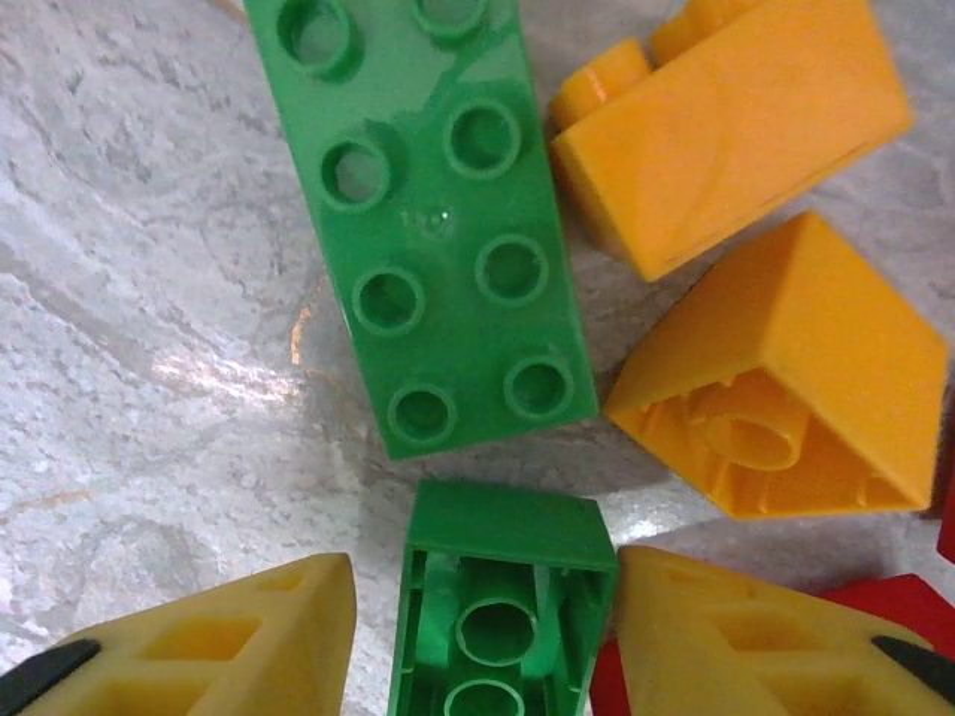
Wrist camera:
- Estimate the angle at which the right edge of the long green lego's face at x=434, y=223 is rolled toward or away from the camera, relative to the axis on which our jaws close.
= 1° toward the camera.
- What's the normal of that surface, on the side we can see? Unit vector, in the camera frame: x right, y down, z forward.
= x=-0.01, y=0.28, z=-0.96
